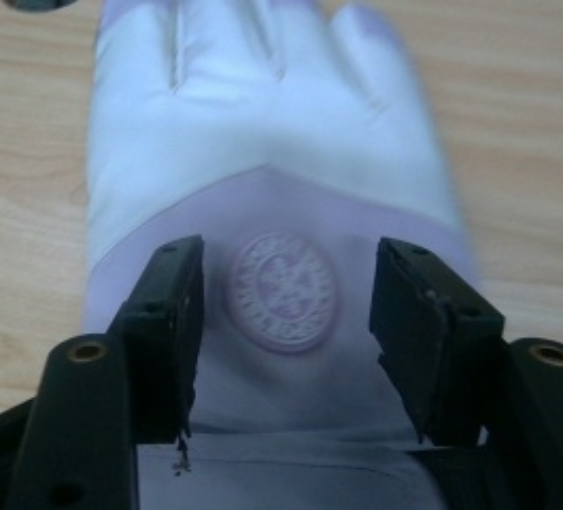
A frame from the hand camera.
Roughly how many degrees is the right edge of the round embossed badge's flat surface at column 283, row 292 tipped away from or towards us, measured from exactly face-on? 8 degrees away from us
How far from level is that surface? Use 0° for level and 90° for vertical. 15 degrees
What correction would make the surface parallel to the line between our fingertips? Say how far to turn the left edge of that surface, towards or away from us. Turn it 2 degrees away from us
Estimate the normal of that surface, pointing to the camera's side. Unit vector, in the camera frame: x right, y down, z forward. (0.13, -0.17, -0.98)
